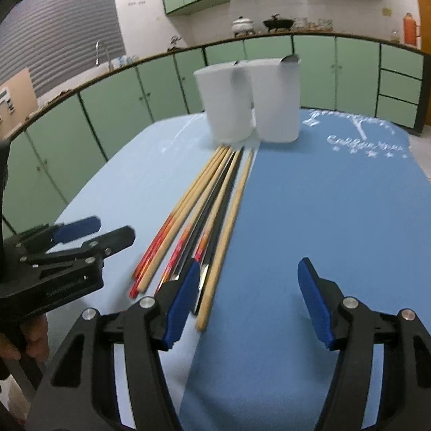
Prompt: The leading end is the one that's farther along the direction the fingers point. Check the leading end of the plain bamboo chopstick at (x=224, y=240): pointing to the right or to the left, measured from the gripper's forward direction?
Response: Right

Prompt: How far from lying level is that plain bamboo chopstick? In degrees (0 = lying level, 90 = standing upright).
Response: 1°

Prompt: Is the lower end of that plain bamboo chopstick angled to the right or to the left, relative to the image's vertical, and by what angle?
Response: 17° left

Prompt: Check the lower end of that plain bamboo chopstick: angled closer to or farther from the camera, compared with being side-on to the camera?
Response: Closer

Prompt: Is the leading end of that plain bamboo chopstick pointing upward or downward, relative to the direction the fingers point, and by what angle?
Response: 31° up

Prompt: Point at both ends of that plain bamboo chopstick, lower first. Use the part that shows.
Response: (x=198, y=331) and (x=252, y=150)

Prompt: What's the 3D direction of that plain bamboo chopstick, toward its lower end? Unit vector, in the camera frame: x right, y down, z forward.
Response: x=-0.28, y=0.72, z=-0.63

